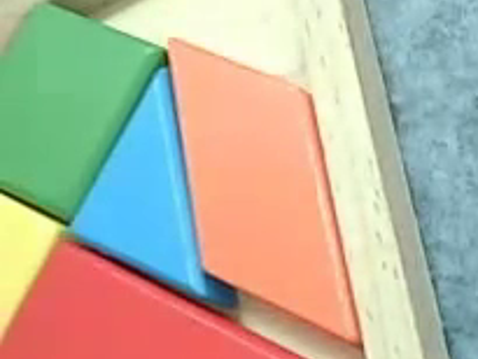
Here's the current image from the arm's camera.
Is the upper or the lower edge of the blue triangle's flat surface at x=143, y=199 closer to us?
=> Lower
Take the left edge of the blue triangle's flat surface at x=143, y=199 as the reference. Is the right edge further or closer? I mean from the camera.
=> Closer
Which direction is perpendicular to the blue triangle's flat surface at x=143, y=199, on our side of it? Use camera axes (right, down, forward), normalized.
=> (-0.64, -0.34, -0.69)
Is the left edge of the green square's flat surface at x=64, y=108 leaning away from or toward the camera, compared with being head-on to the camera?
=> Away
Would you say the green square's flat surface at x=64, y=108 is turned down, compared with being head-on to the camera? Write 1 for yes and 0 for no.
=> 0
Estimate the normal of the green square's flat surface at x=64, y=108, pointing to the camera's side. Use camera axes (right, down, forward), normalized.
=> (-0.63, -0.34, -0.70)
